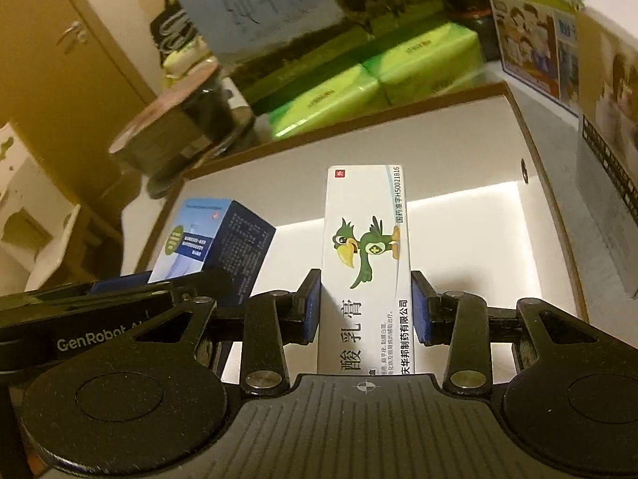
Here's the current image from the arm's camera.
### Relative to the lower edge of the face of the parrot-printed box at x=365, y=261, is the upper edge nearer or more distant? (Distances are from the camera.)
more distant

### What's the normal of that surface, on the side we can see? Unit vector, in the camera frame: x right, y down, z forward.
x=-0.17, y=-0.44, z=-0.88

